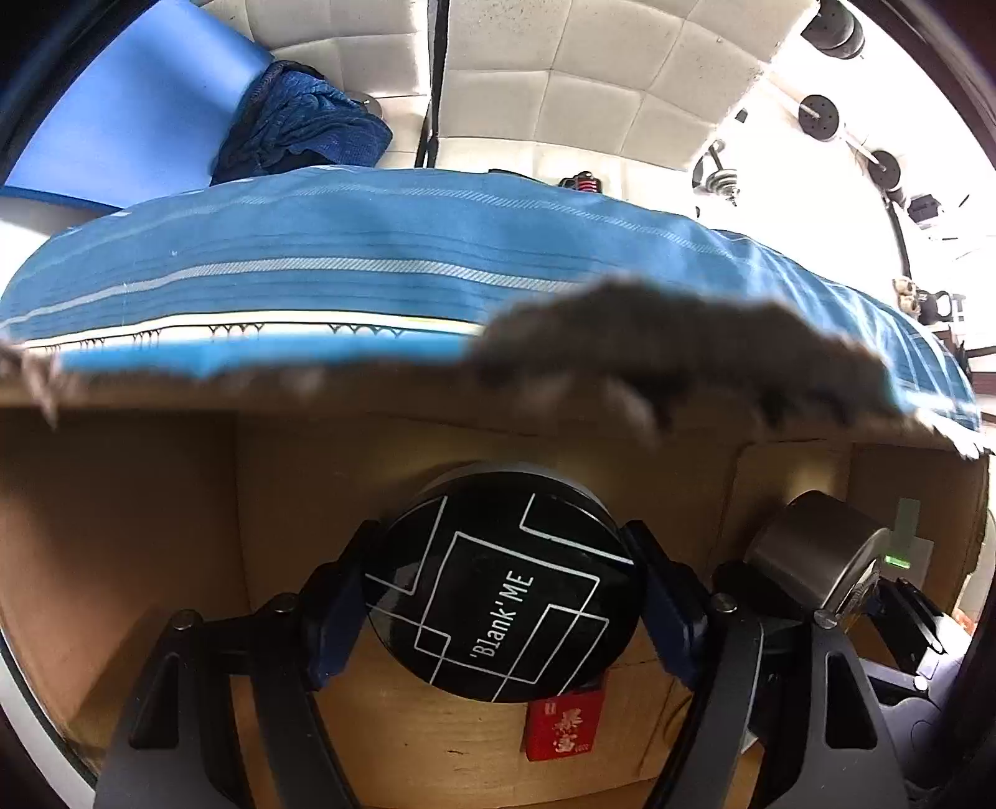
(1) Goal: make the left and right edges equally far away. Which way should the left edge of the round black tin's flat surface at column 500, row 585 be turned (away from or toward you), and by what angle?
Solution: Turn it toward me by 3 degrees.
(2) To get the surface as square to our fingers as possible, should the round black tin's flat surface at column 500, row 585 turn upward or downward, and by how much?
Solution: Turn it down by 8 degrees.
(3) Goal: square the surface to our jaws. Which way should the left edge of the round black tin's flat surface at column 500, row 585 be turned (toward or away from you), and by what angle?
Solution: Turn it toward me by 3 degrees.
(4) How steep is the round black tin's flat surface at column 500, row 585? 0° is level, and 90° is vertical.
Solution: 12 degrees.
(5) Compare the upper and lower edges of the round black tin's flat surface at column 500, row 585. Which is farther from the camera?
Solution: Lower.
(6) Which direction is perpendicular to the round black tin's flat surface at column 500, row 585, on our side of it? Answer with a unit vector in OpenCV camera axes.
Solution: (-0.05, 0.09, -0.99)
